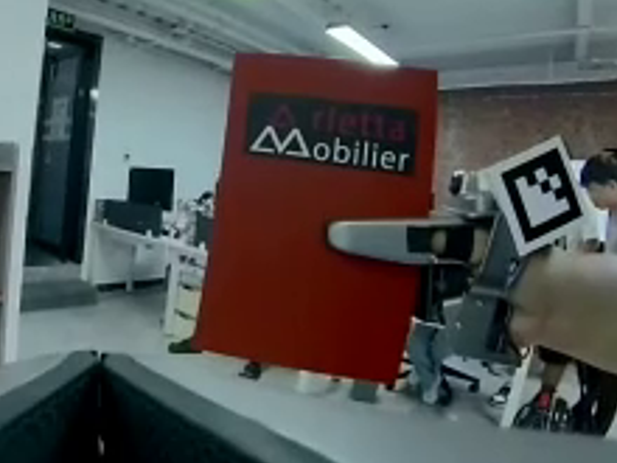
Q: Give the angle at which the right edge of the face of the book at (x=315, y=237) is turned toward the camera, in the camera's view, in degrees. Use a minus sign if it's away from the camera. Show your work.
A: Normal (right, down, forward): (0.12, 0.10, -0.99)
Result: -8
